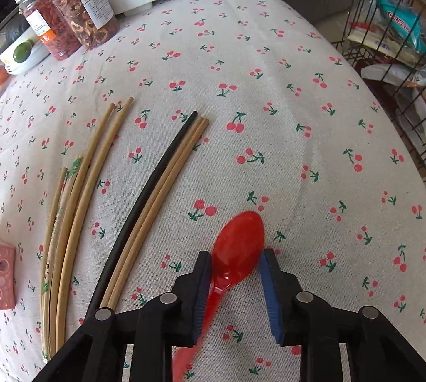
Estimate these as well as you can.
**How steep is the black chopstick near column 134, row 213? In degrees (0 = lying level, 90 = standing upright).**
0°

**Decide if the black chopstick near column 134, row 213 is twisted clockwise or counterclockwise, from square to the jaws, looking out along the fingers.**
clockwise

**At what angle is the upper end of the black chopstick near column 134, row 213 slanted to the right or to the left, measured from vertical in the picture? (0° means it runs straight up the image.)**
to the right by 27°

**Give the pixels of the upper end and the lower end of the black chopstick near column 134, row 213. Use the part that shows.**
column 196, row 112 and column 89, row 321

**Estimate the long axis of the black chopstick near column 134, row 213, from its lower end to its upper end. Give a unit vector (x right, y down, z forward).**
[0.47, -0.86, 0.19]

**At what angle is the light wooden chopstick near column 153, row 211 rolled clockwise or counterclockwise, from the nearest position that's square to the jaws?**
clockwise by 28°

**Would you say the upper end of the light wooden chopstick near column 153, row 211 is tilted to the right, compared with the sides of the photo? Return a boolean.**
true

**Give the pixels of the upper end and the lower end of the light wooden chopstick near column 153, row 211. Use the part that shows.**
column 206, row 119 and column 110, row 308

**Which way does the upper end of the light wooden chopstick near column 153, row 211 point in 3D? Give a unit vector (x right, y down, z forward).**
[0.45, -0.87, 0.21]

